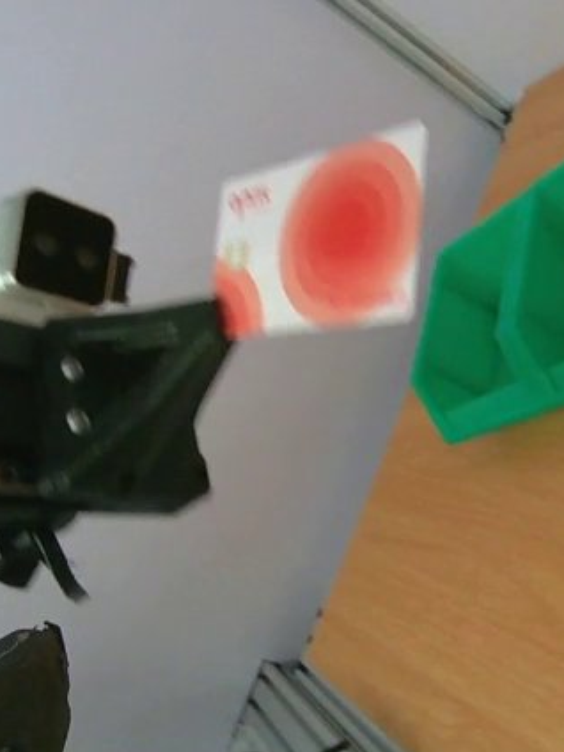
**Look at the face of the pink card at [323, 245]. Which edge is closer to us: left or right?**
Right

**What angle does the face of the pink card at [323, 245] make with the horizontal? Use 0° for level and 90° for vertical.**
29 deg

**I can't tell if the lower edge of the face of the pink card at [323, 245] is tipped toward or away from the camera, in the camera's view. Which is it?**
Toward

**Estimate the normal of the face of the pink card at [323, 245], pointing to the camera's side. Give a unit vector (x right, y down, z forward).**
x=-0.71, y=-0.16, z=-0.69

